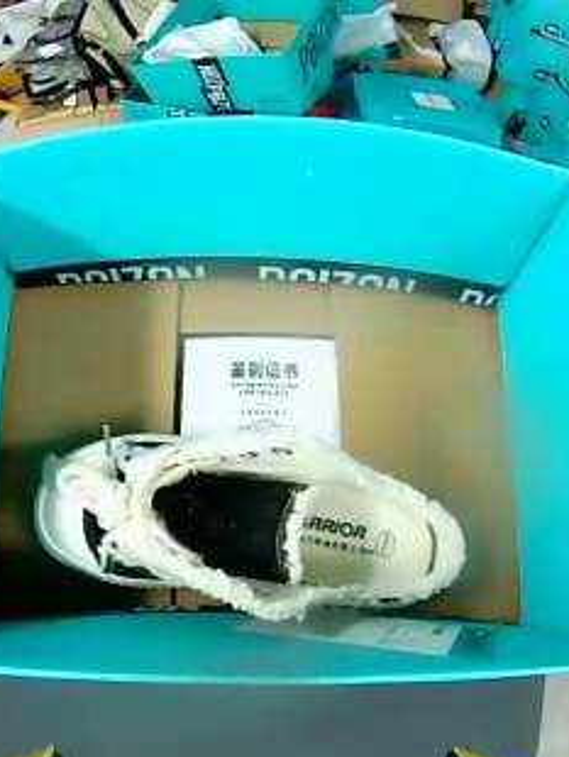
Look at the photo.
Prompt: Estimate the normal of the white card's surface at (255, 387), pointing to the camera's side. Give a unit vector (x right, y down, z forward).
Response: (0.04, -0.35, -0.94)

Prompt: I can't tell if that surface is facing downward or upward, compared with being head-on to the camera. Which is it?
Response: upward

